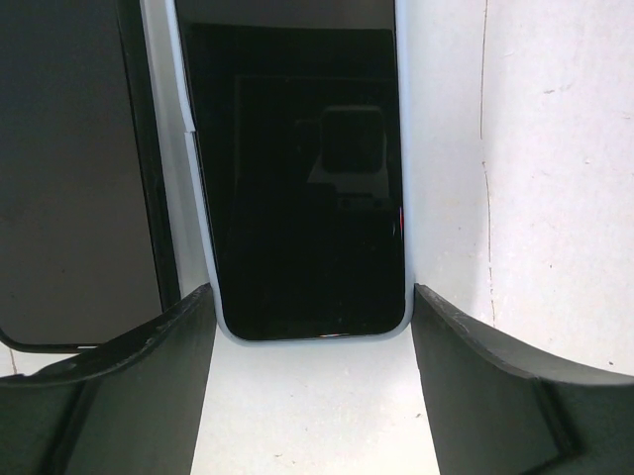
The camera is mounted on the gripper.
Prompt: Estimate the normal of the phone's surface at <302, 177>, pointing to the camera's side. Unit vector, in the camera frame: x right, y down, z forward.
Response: x=-0.03, y=0.23, z=-0.97

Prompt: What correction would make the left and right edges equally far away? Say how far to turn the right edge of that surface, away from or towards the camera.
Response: turn it 4 degrees away from the camera

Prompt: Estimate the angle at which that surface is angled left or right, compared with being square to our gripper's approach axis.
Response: 1 degree left

